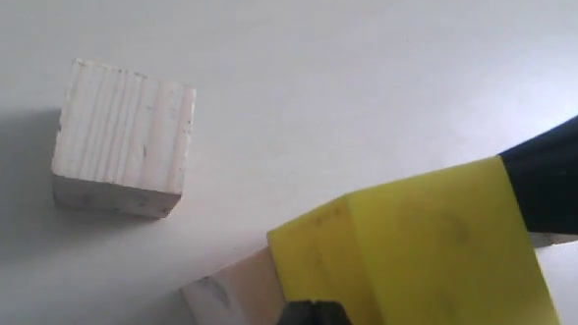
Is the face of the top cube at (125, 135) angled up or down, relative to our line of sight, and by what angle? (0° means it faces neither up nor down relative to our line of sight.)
Up by 21 degrees.
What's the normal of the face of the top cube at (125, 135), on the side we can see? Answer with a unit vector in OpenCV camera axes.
(0.37, -0.32, -0.87)
